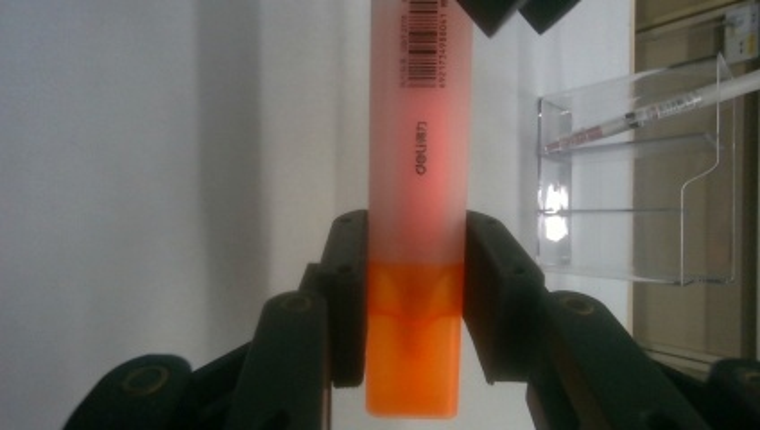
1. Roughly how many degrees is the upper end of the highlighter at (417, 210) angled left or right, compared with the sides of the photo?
Right by 3°.
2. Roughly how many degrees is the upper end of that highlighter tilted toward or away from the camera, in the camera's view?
Toward the camera by 4°.
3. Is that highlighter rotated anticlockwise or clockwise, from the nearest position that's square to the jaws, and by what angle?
Clockwise by 2°.
